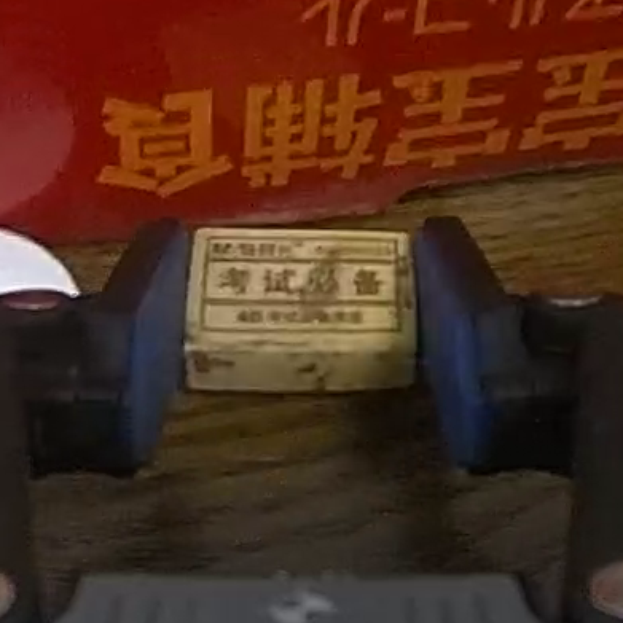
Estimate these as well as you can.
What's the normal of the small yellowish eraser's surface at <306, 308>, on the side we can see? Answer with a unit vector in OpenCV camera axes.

(0.01, -0.49, -0.87)

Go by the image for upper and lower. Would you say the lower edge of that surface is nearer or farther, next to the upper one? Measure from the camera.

Nearer.

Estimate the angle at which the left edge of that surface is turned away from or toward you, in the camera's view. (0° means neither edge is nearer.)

Toward by 1 deg.

